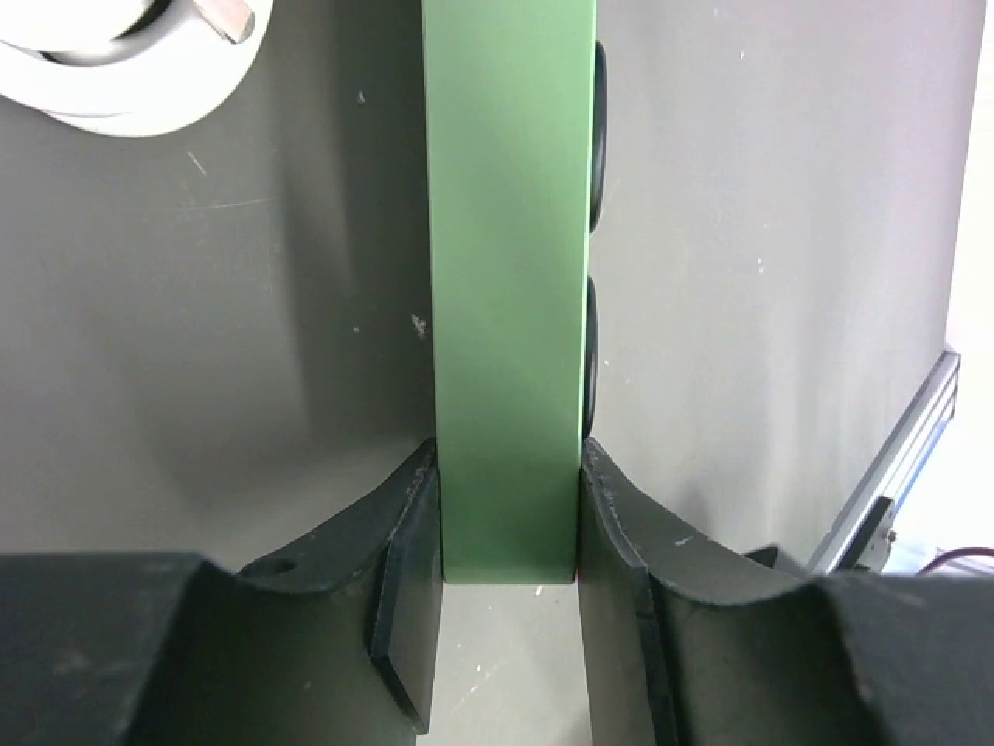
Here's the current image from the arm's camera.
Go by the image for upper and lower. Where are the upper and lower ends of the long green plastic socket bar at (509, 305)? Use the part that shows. (512, 0) and (506, 582)
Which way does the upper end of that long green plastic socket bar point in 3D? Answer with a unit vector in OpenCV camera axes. [0.01, -0.96, -0.27]
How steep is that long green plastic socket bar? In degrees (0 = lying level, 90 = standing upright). 0 deg
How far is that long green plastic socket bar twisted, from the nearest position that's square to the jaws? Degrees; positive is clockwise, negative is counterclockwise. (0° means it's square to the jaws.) 1
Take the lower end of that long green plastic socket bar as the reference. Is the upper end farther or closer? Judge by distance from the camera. closer
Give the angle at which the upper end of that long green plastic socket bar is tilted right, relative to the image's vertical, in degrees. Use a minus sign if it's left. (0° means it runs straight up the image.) 1
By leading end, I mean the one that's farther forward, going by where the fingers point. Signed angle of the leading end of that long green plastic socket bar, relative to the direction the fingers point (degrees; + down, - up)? -56
